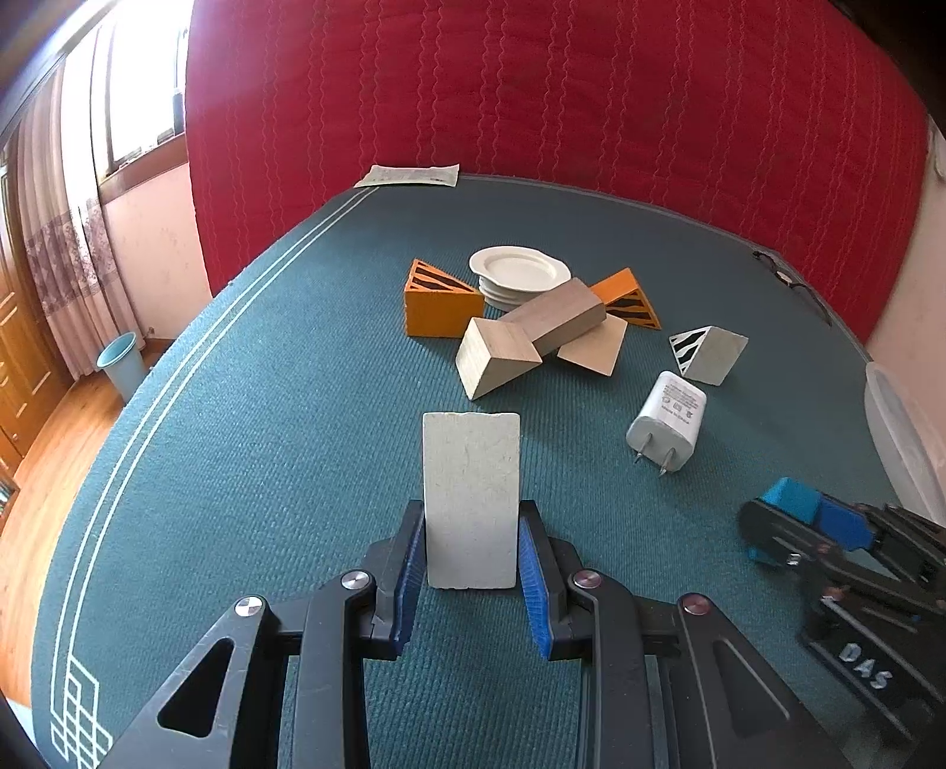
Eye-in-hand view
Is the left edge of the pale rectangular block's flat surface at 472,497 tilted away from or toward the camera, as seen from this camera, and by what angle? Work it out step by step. Normal (right, down, forward): [-0.01, -0.04, -1.00]
Result: 0°
